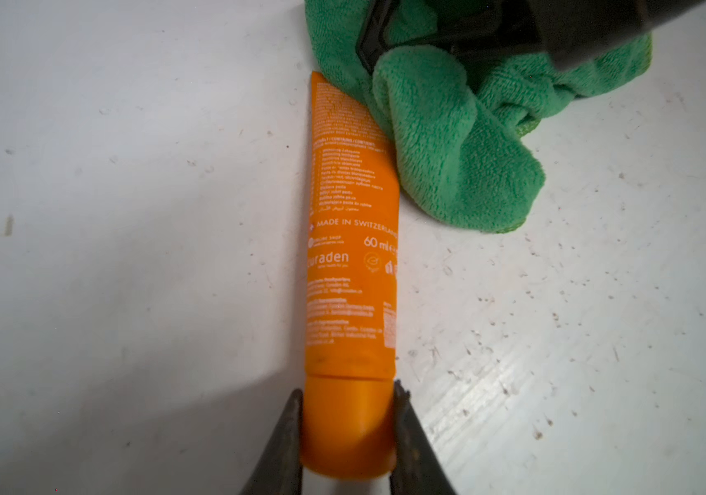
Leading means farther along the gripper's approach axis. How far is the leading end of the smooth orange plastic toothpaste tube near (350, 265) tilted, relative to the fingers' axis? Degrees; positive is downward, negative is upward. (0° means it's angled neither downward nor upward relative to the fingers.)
-43

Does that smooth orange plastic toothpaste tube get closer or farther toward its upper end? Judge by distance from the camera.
farther

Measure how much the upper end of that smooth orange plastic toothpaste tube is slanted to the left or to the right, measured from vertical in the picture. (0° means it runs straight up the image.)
1° to the right

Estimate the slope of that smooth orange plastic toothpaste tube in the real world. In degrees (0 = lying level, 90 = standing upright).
4°

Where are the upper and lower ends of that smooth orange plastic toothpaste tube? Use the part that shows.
(352, 71) and (348, 478)

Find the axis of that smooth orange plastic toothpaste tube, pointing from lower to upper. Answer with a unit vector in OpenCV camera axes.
[0.01, -0.94, 0.34]

